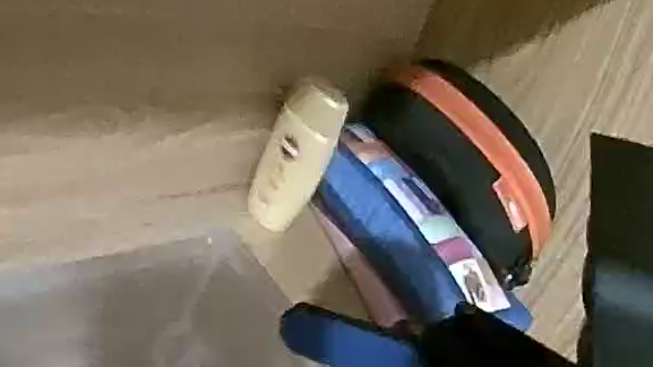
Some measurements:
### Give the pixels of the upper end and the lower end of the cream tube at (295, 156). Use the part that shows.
(326, 81) and (261, 229)

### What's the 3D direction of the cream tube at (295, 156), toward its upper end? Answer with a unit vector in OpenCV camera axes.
[0.43, -0.79, -0.44]

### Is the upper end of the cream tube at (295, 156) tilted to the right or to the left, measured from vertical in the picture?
right

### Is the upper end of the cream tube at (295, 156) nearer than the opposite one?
yes

